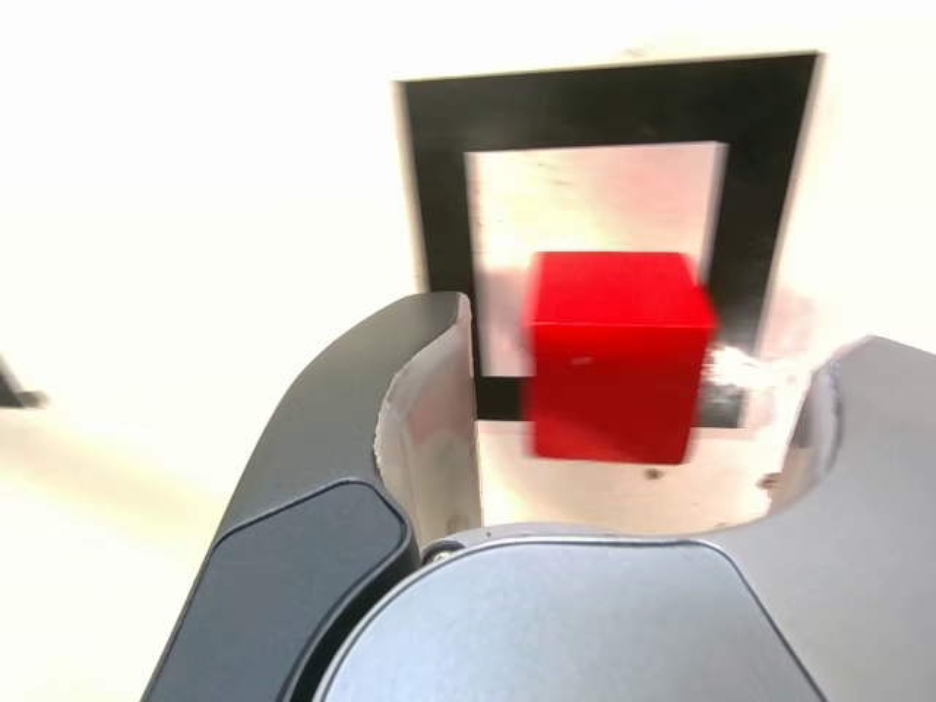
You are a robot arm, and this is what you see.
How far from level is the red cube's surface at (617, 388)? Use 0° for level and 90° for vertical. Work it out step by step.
Normal (right, down, forward): [-0.15, 0.54, -0.83]
Up: [-0.15, 0.53, -0.83]
Result: 0 degrees
